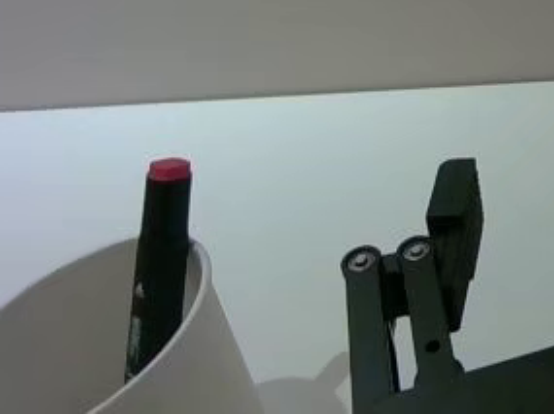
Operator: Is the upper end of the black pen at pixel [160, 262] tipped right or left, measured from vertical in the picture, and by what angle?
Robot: 7° right
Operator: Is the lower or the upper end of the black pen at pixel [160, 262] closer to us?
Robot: the upper end
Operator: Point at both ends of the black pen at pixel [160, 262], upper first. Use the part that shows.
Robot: [172, 158] and [146, 377]
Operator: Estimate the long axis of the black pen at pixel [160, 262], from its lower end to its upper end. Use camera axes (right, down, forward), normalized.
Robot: x=0.06, y=-0.92, z=-0.39
